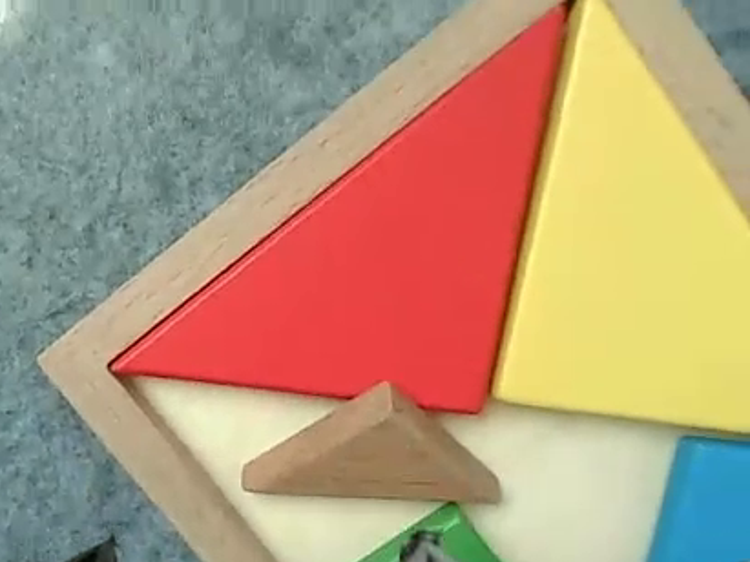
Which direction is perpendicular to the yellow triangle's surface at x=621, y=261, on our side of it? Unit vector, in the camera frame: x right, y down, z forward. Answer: x=0.13, y=0.05, z=-0.99
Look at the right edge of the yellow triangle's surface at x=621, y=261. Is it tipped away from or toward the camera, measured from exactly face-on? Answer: Away
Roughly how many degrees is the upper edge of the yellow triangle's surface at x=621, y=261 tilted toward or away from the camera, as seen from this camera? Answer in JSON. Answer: {"direction": "toward", "degrees": 3}
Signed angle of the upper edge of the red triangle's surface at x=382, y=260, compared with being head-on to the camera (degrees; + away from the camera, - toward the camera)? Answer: 0
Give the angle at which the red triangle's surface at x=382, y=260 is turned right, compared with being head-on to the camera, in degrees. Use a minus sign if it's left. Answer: 6
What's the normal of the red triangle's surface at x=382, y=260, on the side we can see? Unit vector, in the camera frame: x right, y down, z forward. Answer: x=0.11, y=0.02, z=-0.99
